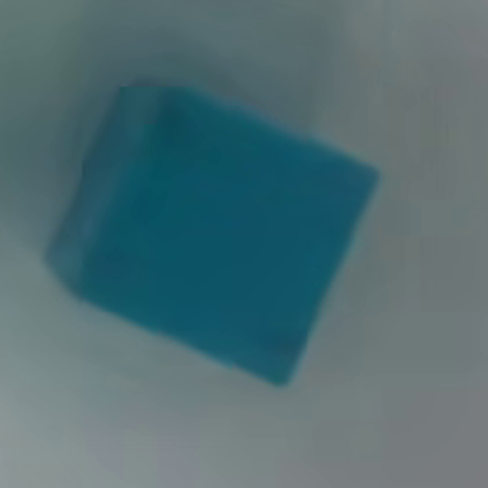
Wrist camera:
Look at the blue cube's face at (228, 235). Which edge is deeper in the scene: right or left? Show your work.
Normal (right, down, forward): [0.23, 0.14, -0.96]
Result: the right edge
